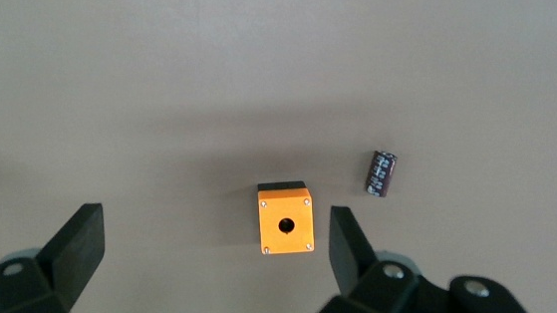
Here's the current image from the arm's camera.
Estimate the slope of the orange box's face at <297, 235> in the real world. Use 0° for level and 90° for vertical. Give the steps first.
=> Normal (right, down, forward): [0.08, 0.25, -0.97]
Up: [0.08, 0.28, -0.96]
Result: 2°.
